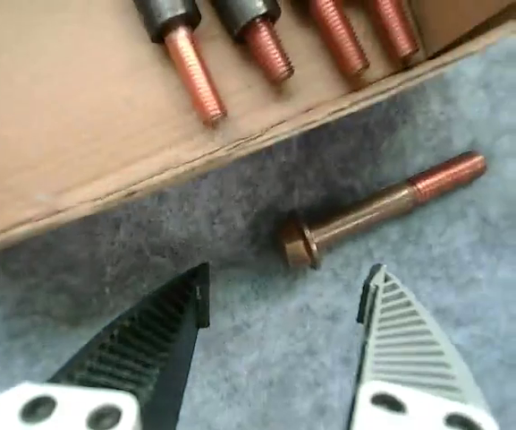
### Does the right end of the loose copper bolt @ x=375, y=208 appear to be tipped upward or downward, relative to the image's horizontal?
up

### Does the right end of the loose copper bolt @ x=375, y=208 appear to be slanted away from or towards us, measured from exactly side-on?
away

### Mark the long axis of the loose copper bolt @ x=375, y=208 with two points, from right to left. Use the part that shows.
x=484, y=157 and x=283, y=252

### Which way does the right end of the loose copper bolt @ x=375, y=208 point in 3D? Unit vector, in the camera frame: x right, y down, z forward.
(0.89, -0.42, 0.16)

